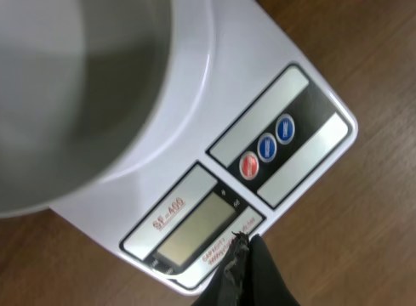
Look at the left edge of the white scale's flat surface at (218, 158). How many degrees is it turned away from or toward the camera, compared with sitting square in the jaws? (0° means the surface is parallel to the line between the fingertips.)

10° toward

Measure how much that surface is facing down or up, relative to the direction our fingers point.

11° up

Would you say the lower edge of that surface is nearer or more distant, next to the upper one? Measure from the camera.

more distant

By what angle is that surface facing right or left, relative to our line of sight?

3° right

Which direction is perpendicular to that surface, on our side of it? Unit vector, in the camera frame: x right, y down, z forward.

(0.02, 0.26, -0.96)

